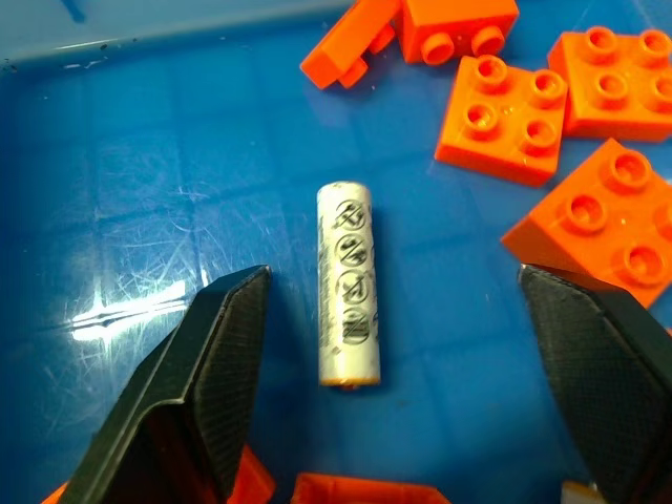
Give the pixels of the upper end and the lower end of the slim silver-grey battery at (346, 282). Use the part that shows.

(340, 182) and (353, 386)

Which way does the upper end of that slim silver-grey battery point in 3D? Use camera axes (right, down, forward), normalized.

(-0.05, -0.96, 0.29)

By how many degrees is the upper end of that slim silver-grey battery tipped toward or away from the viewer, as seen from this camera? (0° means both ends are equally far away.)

away by 13°

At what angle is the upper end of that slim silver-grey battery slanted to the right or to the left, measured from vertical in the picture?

left by 3°

